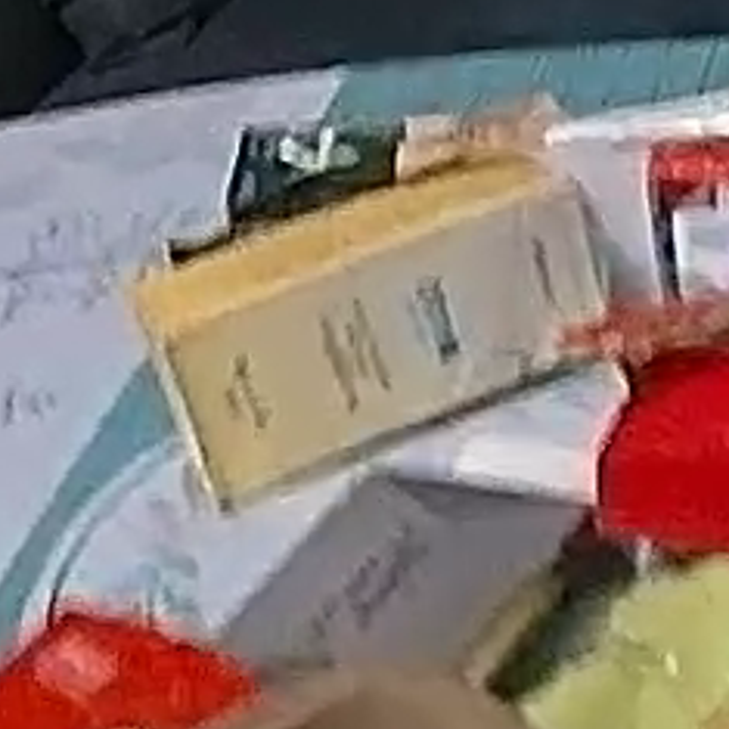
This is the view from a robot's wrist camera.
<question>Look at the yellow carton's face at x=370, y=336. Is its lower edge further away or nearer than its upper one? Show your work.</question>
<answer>Normal (right, down, forward): [0.30, 0.20, -0.93]
Result: Further away.</answer>
